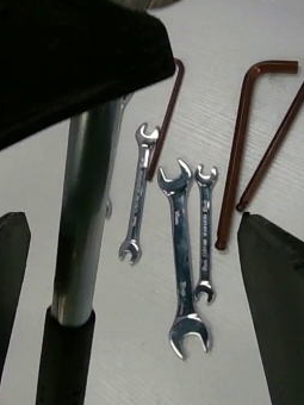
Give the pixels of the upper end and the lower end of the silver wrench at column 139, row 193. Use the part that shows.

column 149, row 123 and column 129, row 263

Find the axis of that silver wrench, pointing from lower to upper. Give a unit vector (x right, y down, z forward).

[0.14, -0.98, 0.14]

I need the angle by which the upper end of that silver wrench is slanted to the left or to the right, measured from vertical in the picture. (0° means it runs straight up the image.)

8° to the right.

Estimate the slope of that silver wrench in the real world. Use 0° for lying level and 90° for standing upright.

0°.

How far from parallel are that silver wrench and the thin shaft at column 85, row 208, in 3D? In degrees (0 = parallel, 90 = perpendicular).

38°.

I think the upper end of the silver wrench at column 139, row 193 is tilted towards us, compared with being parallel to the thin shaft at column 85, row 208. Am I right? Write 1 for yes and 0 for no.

0

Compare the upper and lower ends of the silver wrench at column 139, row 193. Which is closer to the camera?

The lower end.

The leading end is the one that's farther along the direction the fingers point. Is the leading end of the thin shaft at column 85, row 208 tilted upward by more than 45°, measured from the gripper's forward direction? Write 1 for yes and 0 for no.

1

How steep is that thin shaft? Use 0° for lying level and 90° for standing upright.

34°.

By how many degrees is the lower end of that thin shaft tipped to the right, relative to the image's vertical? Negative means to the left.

-7

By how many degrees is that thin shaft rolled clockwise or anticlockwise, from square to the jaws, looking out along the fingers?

10° clockwise.

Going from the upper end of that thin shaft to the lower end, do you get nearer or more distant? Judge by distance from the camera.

More distant.

